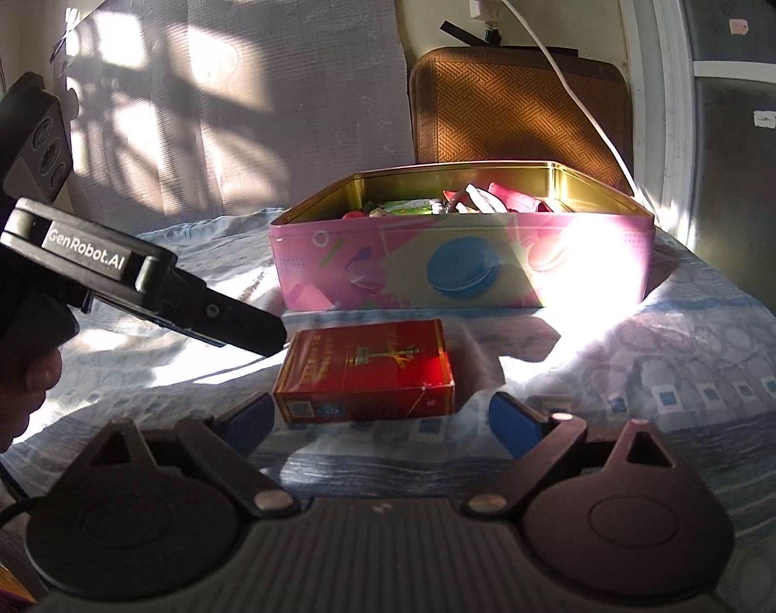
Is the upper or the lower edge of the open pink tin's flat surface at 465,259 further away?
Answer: lower
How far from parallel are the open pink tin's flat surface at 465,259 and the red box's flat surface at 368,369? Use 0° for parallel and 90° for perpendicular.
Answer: 85°
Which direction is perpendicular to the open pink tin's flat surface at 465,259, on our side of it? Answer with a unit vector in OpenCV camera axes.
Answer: [-0.16, 0.47, -0.87]
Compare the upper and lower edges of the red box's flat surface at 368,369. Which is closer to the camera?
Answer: lower
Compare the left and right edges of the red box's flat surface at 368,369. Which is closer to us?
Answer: right
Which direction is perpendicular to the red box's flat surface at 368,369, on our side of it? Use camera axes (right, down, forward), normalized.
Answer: [-0.10, -0.84, -0.53]
